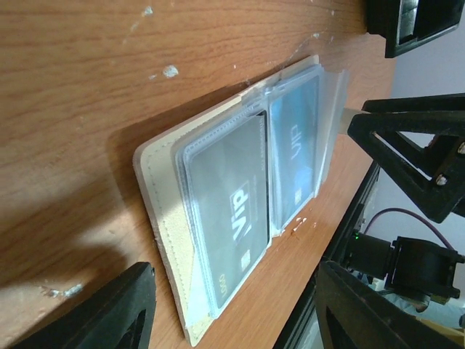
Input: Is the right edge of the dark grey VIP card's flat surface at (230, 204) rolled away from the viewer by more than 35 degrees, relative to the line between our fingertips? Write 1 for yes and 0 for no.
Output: 1
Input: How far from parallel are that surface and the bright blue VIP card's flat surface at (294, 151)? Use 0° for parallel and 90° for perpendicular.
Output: 2 degrees
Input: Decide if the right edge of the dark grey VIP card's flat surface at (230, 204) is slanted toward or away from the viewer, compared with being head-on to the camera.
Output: Away
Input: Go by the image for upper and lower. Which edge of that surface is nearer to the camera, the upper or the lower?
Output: Upper
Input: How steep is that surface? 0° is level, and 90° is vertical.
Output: 1 degree
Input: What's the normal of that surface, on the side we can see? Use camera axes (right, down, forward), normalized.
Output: x=0.81, y=0.22, z=-0.54
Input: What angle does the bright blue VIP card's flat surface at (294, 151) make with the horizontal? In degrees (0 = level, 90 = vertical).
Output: 3 degrees
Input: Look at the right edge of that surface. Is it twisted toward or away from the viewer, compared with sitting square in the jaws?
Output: Away
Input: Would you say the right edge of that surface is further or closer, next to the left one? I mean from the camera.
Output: Further
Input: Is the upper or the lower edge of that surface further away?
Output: Lower
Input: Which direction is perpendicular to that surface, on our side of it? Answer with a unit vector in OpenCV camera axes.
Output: x=0.79, y=0.23, z=-0.57
